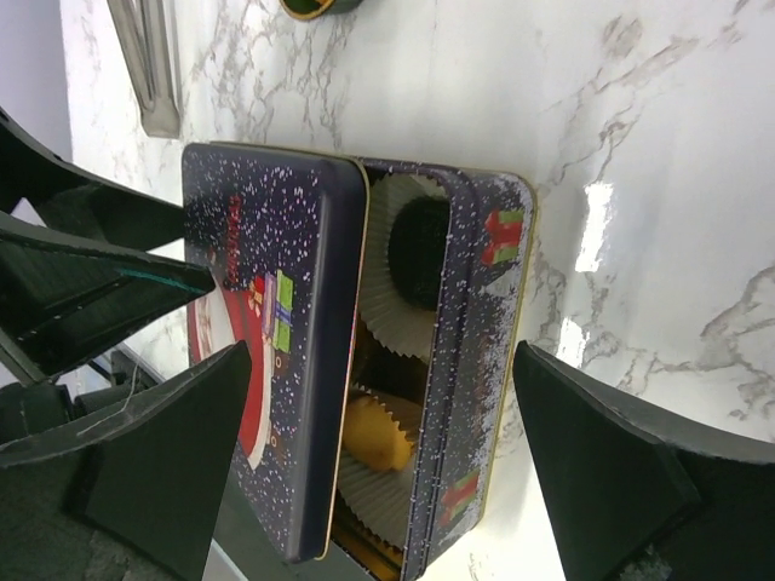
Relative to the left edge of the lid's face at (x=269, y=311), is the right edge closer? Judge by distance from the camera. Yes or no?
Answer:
Yes
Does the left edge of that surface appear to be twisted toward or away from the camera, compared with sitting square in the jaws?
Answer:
Away from the camera
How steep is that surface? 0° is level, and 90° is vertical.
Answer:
8°
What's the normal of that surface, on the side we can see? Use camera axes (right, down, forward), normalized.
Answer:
(-0.77, 0.06, -0.63)
